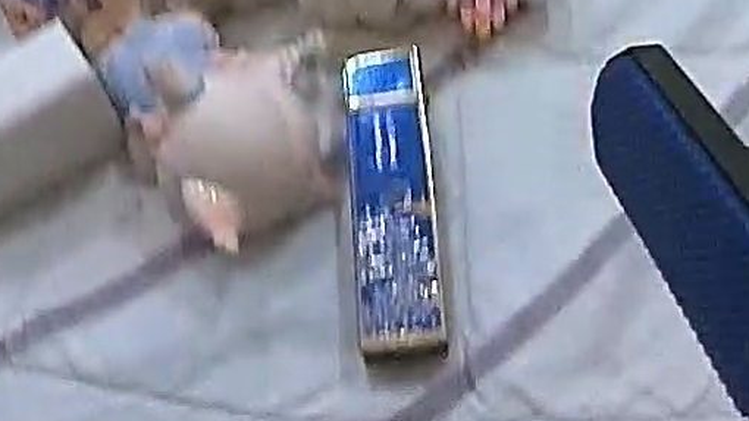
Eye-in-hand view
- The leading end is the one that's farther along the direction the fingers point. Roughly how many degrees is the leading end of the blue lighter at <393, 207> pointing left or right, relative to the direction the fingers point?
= Right by 2°.
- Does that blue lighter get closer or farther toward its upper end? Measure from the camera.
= Farther.
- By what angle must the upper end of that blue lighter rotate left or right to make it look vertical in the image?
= Turn it right by 4°.
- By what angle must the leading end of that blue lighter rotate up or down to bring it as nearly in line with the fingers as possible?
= Turn it down by 27°.
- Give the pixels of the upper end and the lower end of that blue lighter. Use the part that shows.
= <380, 50> and <402, 362>
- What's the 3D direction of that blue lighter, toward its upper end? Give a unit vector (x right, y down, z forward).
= (-0.07, -0.93, 0.37)
